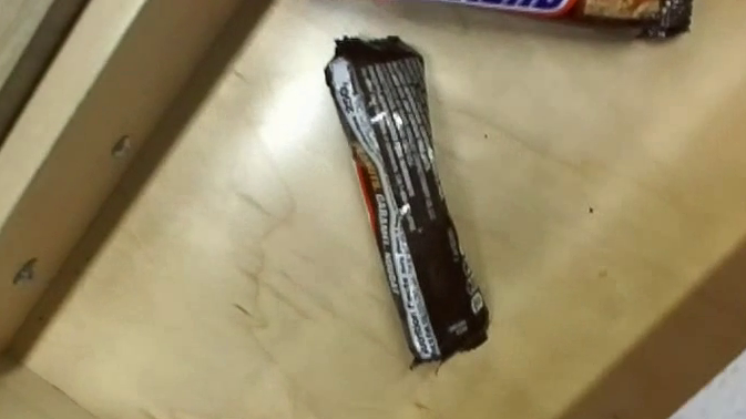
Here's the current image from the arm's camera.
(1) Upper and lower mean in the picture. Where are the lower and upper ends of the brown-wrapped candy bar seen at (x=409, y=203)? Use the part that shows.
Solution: (x=450, y=358) and (x=365, y=32)
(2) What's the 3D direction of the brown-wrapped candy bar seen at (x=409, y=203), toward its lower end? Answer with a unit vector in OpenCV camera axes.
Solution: x=0.27, y=0.95, z=0.16
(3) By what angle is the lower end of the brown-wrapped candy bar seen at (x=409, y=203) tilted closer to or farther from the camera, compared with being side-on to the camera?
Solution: farther by 10 degrees
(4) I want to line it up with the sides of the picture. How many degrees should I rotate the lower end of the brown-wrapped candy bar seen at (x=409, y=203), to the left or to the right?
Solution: turn it left by 15 degrees
